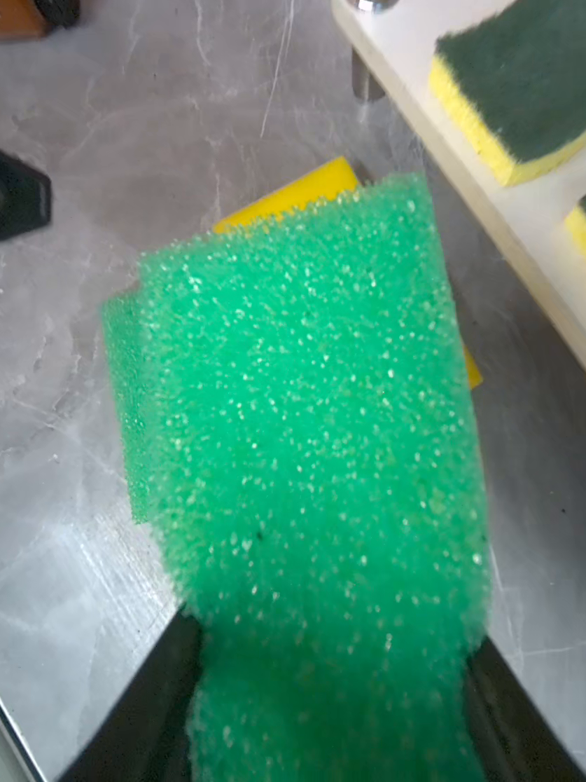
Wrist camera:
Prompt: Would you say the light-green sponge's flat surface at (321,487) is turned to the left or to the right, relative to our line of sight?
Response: to the left

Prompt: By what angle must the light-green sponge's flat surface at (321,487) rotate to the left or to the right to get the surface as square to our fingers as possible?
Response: turn it to the right by 11°

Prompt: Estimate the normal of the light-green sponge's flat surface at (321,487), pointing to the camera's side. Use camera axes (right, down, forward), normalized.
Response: x=-0.21, y=-0.16, z=-0.96

